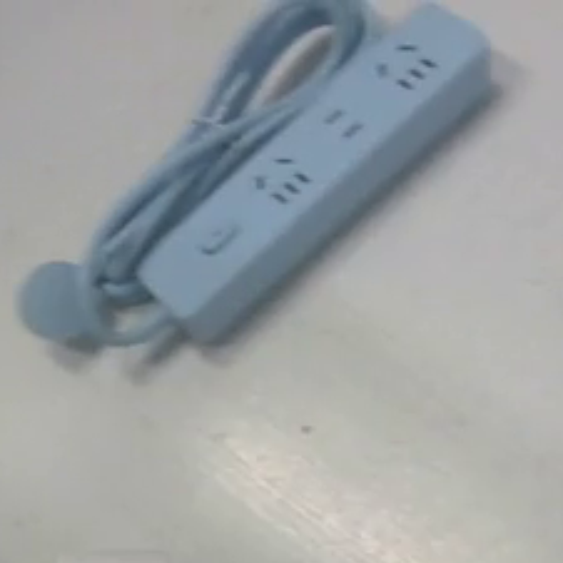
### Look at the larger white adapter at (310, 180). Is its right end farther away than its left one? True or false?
true

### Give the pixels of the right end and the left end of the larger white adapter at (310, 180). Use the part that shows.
(476, 28) and (165, 312)

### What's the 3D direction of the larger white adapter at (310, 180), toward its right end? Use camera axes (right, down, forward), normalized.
(0.74, -0.65, 0.17)

